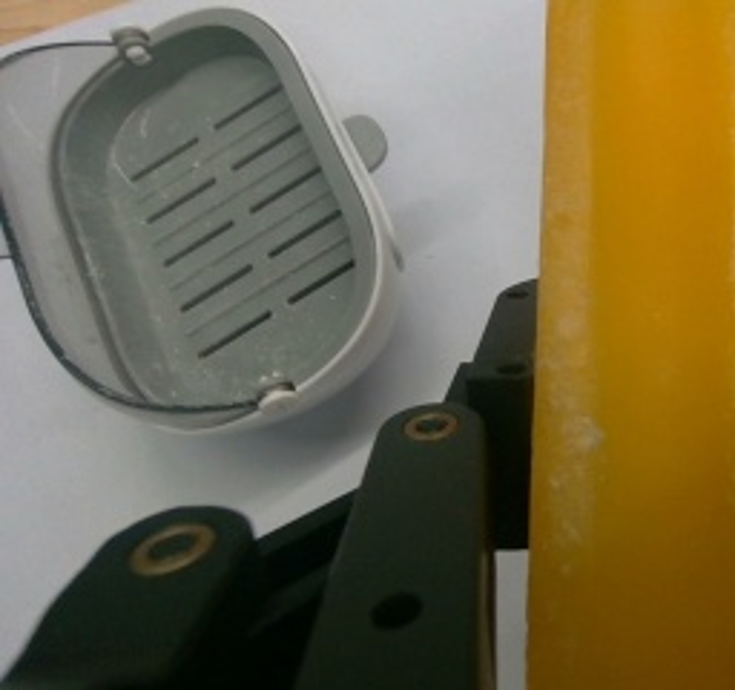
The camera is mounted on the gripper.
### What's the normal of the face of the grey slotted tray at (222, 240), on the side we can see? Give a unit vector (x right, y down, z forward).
[-0.48, -0.18, -0.86]

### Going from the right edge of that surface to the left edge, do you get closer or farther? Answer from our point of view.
farther

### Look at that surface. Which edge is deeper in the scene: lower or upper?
upper

